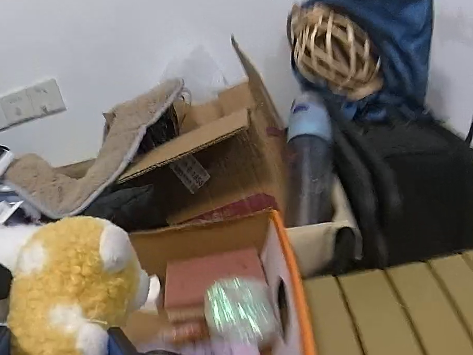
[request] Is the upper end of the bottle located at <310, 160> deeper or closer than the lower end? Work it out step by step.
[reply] Ends: upper <306, 93>; lower <308, 228>
Axis, lower to upper (right, down, forward): [0.09, -0.92, 0.38]
Result: Deeper
